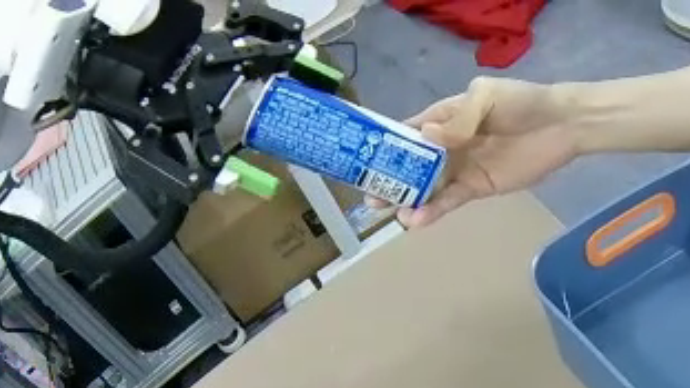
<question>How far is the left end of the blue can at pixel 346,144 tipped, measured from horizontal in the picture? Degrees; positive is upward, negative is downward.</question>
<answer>22</answer>
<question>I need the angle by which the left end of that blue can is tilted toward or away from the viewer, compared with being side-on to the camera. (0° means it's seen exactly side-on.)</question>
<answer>away from the viewer by 2 deg</answer>
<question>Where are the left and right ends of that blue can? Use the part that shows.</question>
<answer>254,108 and 436,183</answer>
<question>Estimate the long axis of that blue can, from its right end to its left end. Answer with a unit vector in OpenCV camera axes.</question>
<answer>(-0.92, -0.40, 0.01)</answer>
